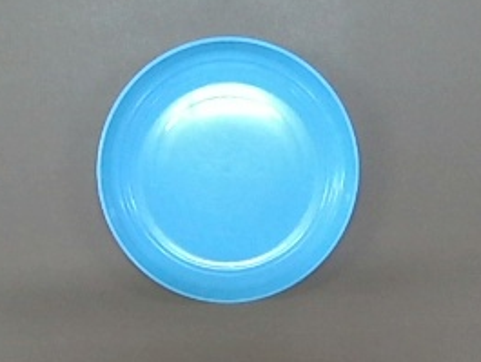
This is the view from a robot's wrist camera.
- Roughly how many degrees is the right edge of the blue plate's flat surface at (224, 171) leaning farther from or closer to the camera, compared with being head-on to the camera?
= 2° farther
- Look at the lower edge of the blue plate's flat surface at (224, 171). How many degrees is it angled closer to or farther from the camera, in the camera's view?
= 3° farther
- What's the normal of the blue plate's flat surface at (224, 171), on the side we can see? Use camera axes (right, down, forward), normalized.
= x=0.05, y=0.06, z=-1.00
